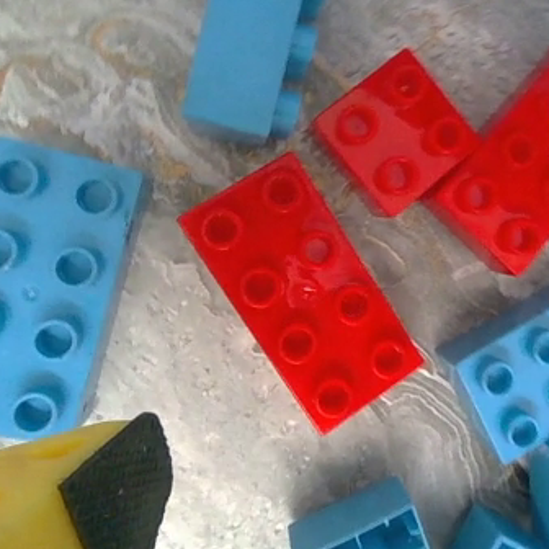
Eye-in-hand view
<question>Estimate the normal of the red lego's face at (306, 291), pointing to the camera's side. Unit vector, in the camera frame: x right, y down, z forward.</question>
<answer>[0.08, 0.10, -0.99]</answer>
